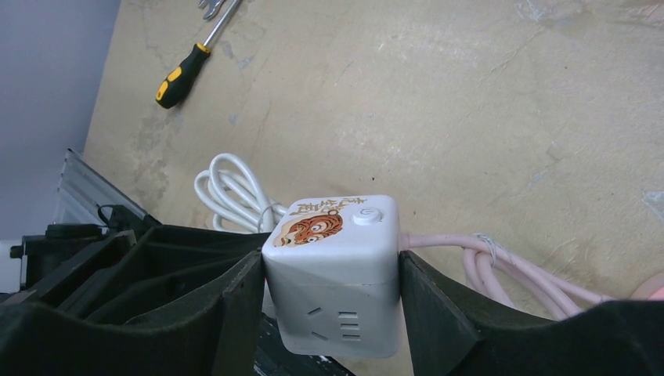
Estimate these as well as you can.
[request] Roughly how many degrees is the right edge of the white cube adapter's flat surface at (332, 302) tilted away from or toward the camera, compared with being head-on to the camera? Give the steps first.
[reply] Normal (right, down, forward): (-0.17, 0.40, -0.90)
Result: Toward by 13 degrees
